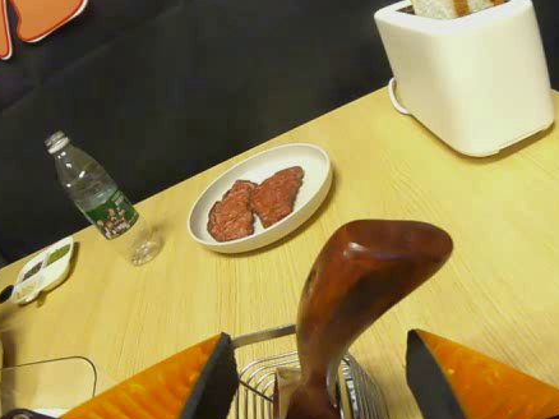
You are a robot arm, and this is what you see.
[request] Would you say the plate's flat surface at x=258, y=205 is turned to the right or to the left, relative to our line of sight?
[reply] to the left
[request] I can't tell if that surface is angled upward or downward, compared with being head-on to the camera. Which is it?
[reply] upward
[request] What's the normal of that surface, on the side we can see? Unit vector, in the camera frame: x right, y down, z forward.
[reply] [-0.48, -0.70, -0.54]
